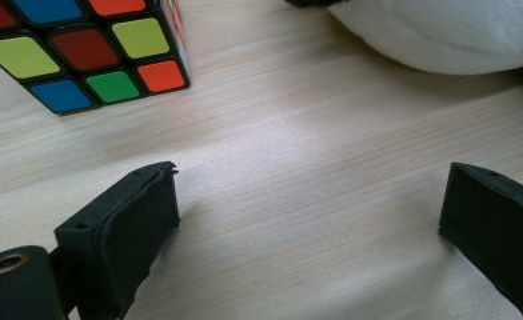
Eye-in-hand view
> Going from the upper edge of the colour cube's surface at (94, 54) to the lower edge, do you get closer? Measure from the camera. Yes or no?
no
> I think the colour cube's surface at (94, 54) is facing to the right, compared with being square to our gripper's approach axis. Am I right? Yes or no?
yes
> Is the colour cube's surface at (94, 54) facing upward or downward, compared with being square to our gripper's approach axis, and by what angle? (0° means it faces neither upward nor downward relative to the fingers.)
down by 42 deg
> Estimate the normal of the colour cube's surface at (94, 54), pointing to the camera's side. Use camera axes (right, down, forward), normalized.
x=0.21, y=0.84, z=-0.51
